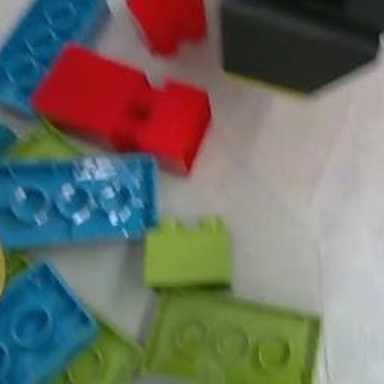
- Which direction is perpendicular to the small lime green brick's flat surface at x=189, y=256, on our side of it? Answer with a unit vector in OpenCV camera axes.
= x=-0.12, y=-0.23, z=-0.96
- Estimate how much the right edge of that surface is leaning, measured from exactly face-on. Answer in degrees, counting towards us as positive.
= 7
